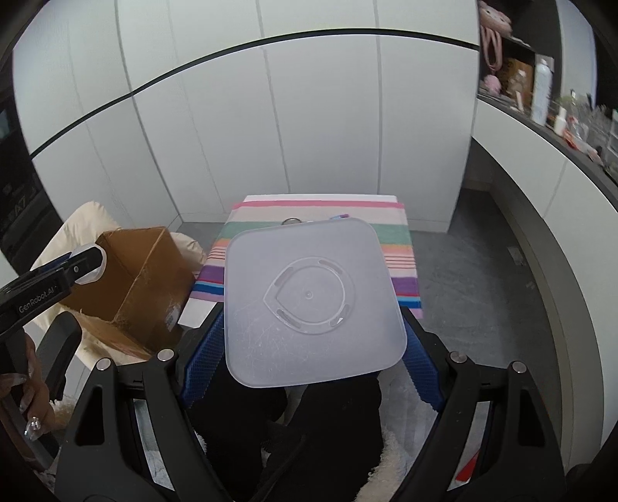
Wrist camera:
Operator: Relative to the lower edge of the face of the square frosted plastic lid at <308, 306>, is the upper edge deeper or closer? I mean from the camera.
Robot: deeper
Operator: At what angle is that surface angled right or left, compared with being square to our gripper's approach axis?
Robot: left by 1°
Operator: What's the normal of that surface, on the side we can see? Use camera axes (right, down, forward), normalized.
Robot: [-0.02, -0.42, -0.91]
